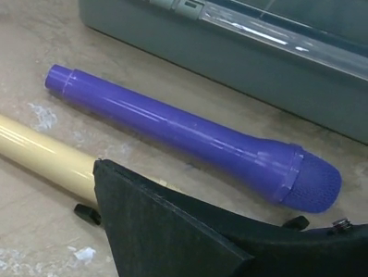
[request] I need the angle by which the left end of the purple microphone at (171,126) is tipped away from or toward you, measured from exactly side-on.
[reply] 0°.
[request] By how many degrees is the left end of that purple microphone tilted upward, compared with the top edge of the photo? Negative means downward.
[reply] 23
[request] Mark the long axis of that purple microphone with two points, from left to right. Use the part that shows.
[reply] (48,73) and (336,197)
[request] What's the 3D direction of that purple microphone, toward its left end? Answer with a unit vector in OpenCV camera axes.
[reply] (-0.91, -0.41, -0.03)
